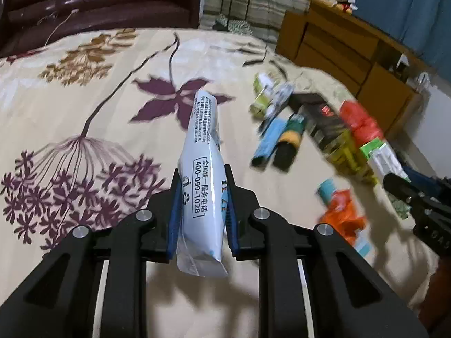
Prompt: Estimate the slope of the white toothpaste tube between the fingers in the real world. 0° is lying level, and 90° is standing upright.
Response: 1 degree.

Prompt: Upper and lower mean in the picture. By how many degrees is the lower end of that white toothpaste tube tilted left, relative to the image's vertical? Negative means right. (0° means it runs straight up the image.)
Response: 2

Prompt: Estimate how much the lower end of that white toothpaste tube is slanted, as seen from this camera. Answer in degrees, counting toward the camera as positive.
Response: 38

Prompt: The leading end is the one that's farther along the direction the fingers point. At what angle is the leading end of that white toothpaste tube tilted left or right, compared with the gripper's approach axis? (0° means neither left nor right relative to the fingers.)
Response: Right by 2 degrees.

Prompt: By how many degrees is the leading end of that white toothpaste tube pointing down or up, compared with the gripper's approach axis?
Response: Up by 28 degrees.

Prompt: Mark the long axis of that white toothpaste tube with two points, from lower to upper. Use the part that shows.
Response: (197, 277) and (205, 88)

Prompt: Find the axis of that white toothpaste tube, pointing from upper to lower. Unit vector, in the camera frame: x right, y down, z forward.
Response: (0.04, 0.83, -0.56)

